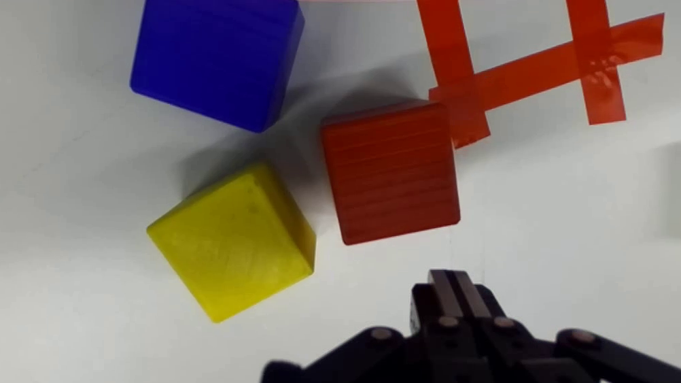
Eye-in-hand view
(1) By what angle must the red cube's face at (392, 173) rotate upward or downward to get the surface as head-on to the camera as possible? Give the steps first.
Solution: Normal (right, down, forward): [0.02, 0.23, -0.97]
Result: Turn it 12° upward
